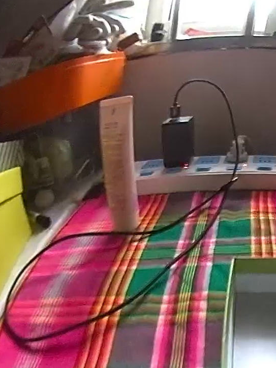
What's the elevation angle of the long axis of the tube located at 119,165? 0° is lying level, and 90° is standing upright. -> 85 degrees
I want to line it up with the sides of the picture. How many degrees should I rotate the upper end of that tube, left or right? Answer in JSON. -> {"turn": "right", "degrees": 3}
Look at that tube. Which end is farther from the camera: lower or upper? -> lower
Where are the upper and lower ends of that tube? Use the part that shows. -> 119,97 and 126,233
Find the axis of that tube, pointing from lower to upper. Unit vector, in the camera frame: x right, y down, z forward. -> [-0.12, -0.95, -0.29]
